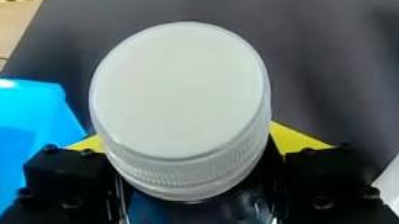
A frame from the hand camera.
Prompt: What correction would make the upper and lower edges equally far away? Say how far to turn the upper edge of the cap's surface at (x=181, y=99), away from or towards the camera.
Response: Turn it 26 degrees towards the camera.

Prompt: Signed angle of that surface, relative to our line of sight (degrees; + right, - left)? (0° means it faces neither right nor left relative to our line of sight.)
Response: -5

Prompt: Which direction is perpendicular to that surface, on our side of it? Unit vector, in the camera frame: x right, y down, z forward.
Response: [-0.04, -0.41, -0.91]

